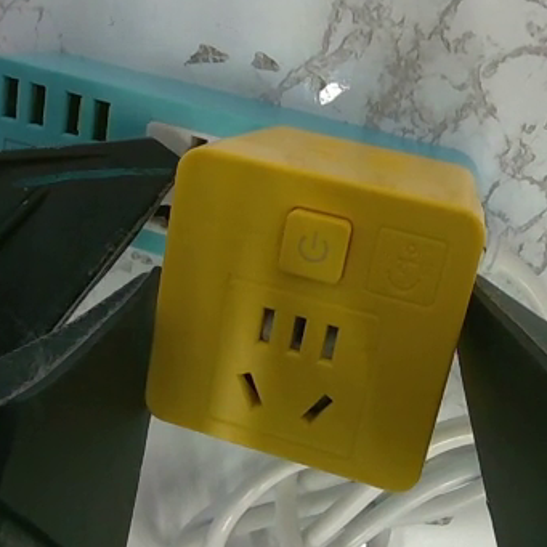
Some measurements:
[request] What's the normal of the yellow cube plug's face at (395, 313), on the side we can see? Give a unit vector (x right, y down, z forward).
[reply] (-0.24, 0.26, -0.94)
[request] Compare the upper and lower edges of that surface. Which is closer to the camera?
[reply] upper
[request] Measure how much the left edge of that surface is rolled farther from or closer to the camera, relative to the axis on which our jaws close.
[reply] 10° farther
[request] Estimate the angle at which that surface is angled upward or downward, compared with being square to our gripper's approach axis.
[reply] 41° up
